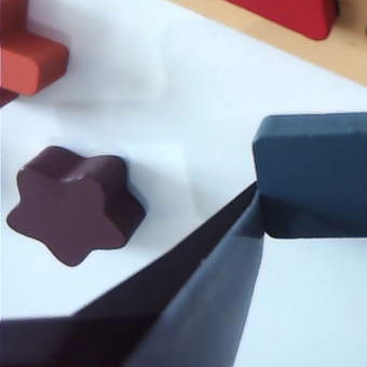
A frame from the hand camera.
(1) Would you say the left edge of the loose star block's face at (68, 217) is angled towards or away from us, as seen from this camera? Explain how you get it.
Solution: Normal (right, down, forward): [-0.31, 0.55, -0.78]
Result: Away.
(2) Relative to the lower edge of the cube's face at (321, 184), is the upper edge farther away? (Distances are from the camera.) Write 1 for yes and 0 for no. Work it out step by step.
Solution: Normal (right, down, forward): [-0.32, 0.54, -0.78]
Result: 0
